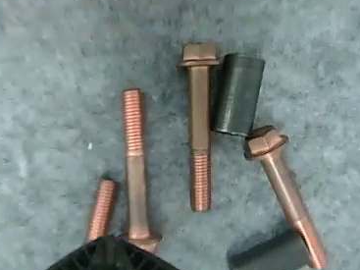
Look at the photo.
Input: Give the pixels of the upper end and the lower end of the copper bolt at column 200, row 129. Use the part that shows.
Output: column 199, row 44 and column 200, row 211
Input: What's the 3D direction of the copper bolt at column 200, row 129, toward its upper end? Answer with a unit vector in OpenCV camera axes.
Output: [-0.02, -0.99, -0.13]
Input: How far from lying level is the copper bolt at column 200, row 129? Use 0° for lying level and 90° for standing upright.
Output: 5 deg.
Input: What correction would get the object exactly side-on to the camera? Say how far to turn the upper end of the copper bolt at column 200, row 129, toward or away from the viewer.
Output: Turn it away from the viewer by 7 deg.
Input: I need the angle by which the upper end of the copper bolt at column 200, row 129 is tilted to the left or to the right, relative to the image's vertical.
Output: 0 deg.
